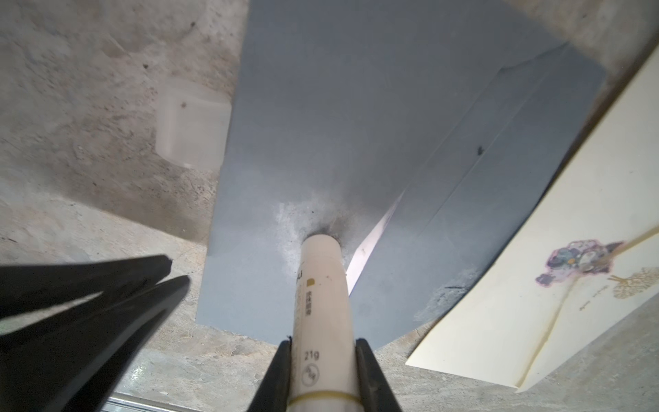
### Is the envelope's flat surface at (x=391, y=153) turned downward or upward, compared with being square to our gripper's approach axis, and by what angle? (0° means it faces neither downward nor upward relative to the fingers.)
Down by 5°

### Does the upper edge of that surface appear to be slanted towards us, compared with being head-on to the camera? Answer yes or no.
Yes

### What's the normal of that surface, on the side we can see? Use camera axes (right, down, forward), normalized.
x=-0.01, y=0.47, z=-0.88

